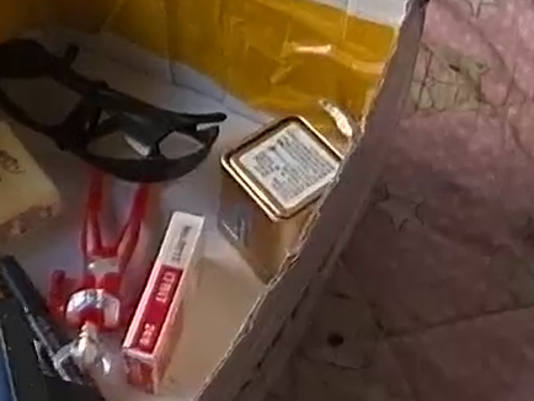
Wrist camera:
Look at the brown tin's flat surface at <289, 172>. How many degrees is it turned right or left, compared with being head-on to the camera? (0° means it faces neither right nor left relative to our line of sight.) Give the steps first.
Normal (right, down, forward): x=0.07, y=-0.58, z=-0.81
Result: Right by 7°
